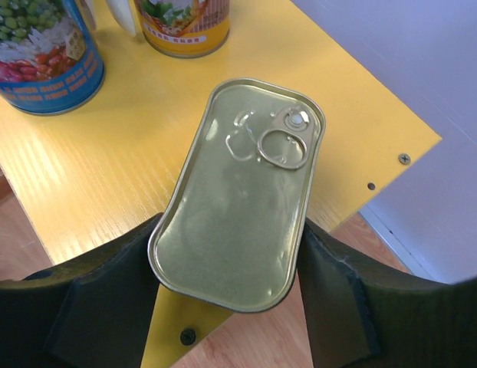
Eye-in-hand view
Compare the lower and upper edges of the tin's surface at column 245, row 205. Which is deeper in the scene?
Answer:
The upper edge
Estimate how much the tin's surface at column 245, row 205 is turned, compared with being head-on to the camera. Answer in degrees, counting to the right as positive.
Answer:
5
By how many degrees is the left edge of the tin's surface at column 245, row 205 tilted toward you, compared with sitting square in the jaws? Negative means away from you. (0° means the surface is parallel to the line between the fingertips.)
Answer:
4
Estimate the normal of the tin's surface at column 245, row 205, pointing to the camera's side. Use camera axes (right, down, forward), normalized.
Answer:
x=0.06, y=-0.38, z=-0.92
